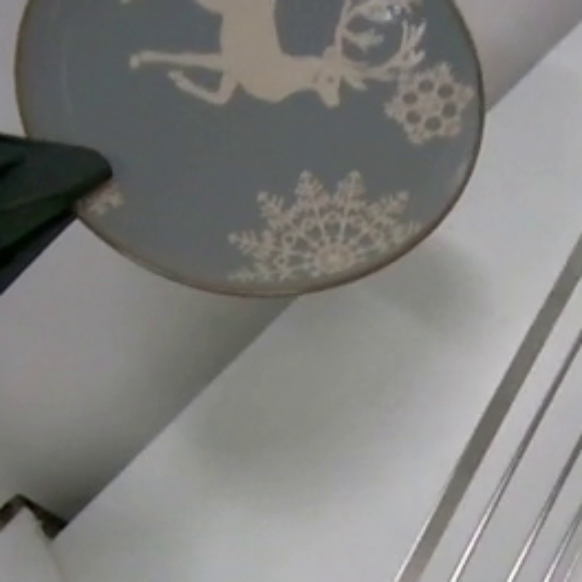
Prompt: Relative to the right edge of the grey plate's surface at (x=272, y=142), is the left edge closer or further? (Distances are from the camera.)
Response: further

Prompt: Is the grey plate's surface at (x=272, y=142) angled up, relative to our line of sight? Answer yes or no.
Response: yes

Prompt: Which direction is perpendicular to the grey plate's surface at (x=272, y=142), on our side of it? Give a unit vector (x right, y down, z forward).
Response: x=-0.12, y=-0.33, z=-0.94

